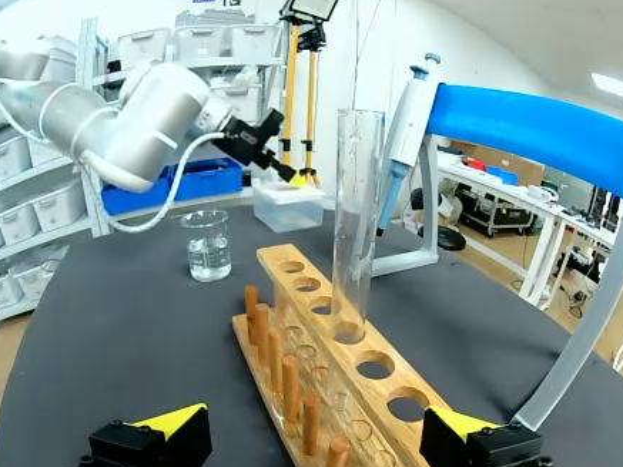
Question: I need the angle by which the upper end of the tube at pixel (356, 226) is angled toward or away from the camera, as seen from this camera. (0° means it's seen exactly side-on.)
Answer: 27 deg toward.

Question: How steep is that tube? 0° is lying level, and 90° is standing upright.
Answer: 87 deg.

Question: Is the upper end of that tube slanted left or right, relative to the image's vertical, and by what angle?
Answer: 3 deg right.

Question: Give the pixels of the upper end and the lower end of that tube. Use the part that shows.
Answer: (361, 110) and (347, 344)

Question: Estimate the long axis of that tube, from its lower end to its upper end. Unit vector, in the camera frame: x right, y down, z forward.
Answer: x=-0.02, y=-0.91, z=-0.42

